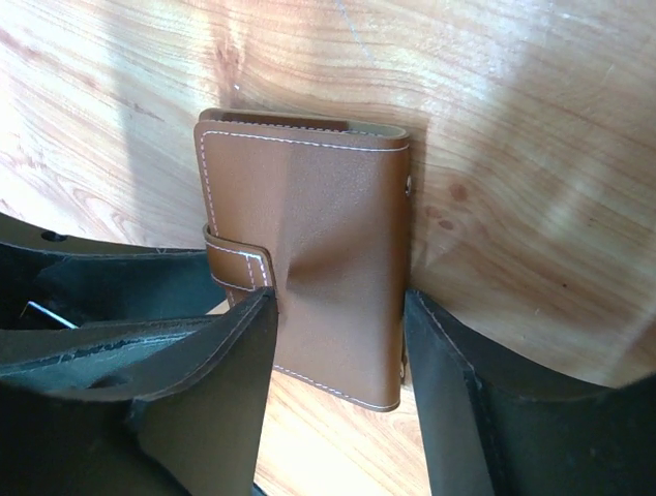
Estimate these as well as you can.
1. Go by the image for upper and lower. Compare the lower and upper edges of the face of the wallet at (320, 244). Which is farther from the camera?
The lower edge.
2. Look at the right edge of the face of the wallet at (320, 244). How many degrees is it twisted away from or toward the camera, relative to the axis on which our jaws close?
26° toward the camera.
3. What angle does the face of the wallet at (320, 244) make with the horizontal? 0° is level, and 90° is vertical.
10°.
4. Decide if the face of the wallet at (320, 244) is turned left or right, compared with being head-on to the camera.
Left.
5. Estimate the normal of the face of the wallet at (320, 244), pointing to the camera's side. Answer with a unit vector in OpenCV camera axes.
(-0.47, 0.45, -0.76)
